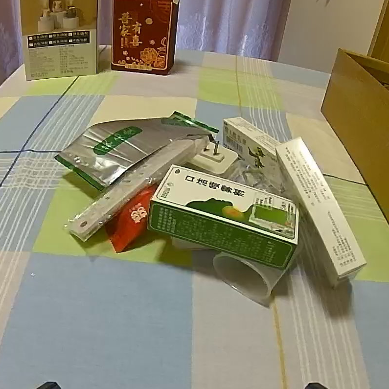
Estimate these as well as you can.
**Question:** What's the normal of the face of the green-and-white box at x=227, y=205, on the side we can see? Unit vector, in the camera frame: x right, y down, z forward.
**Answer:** (0.16, -0.78, -0.60)

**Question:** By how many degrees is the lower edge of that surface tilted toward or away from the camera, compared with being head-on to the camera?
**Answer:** 52° toward

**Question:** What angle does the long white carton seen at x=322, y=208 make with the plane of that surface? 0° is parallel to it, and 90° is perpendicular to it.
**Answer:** 19°

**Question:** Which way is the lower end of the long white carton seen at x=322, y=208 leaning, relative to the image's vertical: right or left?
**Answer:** Right

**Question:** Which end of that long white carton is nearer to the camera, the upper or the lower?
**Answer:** Lower

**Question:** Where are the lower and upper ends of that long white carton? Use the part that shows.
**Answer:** x=354, y=277 and x=285, y=141

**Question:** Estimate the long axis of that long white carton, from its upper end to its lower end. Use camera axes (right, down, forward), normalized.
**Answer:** (0.34, 0.83, -0.45)

